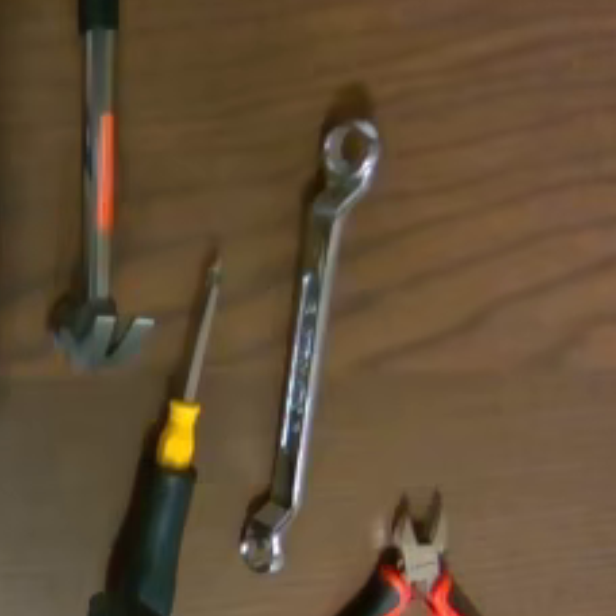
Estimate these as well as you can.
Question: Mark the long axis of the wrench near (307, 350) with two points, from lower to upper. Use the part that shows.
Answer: (267, 574) and (346, 118)

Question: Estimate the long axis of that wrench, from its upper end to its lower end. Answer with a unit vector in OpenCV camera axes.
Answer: [-0.14, 0.97, 0.18]

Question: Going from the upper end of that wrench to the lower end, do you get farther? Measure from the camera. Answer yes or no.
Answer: Yes.

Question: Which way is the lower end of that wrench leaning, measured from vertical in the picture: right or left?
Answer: Left.

